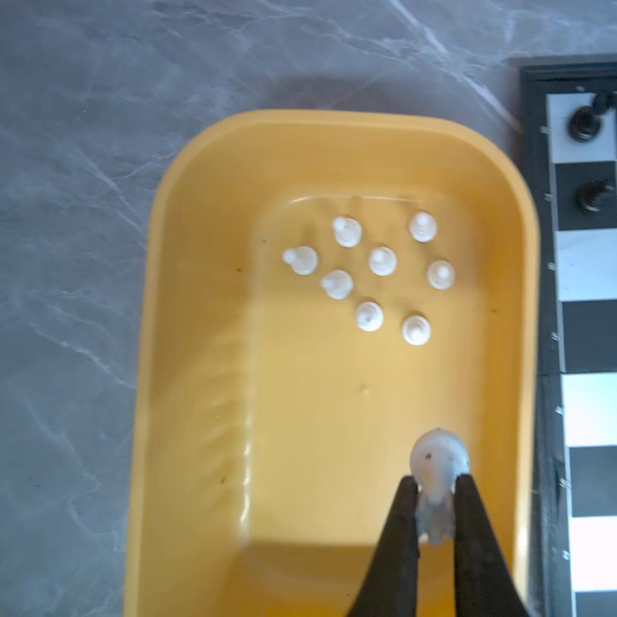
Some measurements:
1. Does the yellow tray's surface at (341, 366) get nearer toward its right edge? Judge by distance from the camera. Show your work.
Normal (right, down, forward): x=-0.34, y=0.01, z=-0.94
Result: yes
